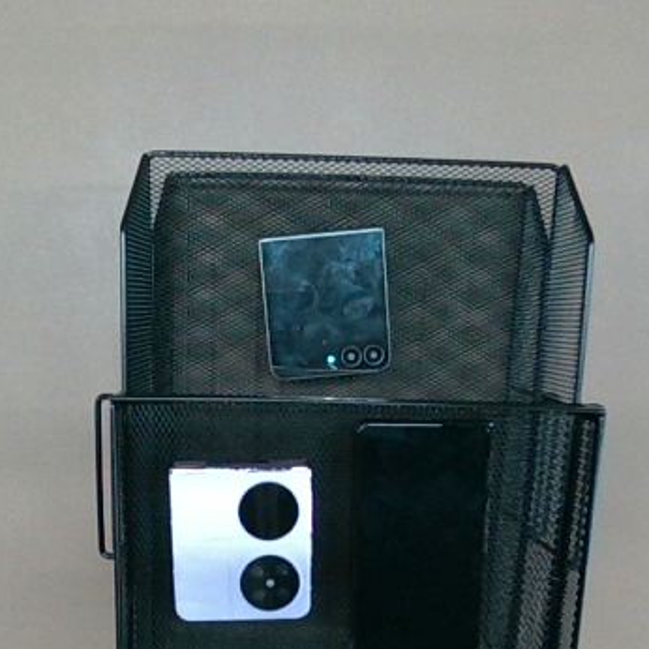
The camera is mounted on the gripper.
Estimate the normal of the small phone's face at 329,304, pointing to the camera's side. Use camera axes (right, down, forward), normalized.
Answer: x=0.07, y=0.01, z=-1.00
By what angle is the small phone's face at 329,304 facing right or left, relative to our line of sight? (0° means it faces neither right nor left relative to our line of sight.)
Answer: right by 5°
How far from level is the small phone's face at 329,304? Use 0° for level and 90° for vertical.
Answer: 1°
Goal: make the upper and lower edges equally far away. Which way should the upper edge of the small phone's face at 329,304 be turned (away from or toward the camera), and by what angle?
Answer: turn it toward the camera by 1°
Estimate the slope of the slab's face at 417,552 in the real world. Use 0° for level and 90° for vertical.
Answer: 2°
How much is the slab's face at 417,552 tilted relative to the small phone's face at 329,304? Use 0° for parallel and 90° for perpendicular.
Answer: 2°
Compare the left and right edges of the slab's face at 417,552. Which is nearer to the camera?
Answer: left
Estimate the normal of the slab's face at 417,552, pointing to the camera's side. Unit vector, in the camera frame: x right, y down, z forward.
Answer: x=0.09, y=0.04, z=-0.99
